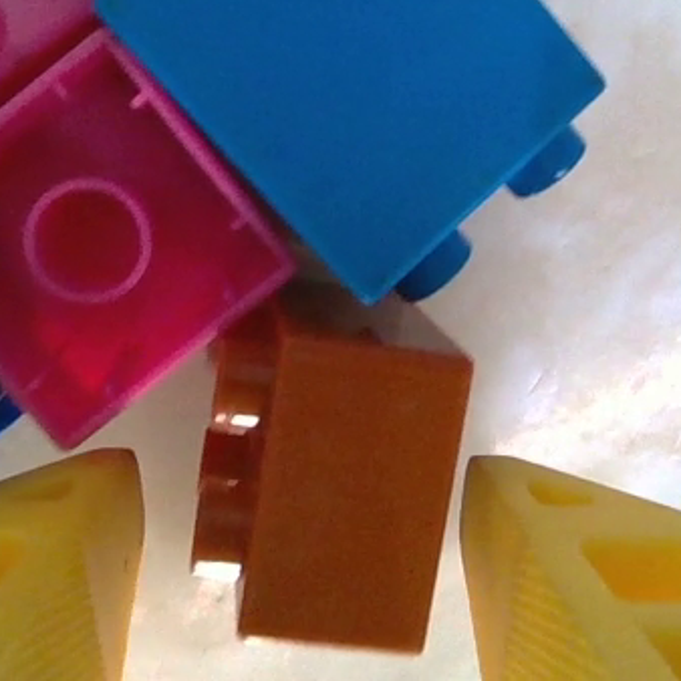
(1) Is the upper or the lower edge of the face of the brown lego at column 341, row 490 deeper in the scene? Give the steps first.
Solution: Normal (right, down, forward): [0.11, 0.25, -0.96]
Result: The lower edge.
